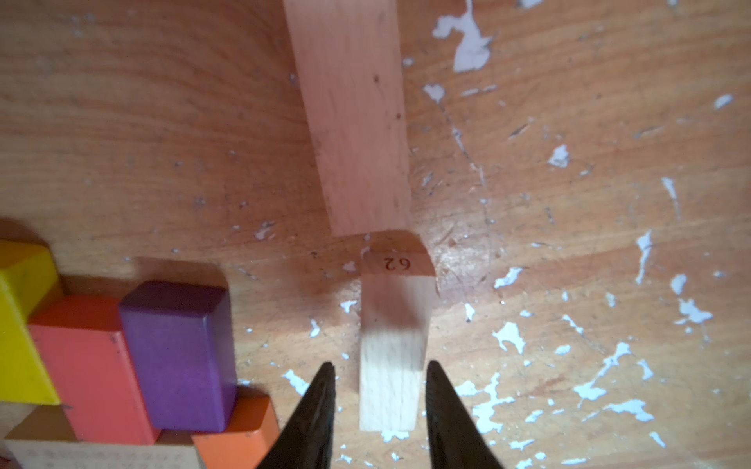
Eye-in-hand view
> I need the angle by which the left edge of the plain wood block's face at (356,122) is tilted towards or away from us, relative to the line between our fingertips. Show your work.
Normal (right, down, forward): x=-0.04, y=0.40, z=-0.92
Line between the fingertips: x=1.00, y=0.00, z=-0.02
Result: 1 degree away
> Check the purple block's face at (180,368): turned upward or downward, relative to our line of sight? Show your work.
Normal (right, down, forward): x=0.01, y=0.42, z=-0.91
Result: Down
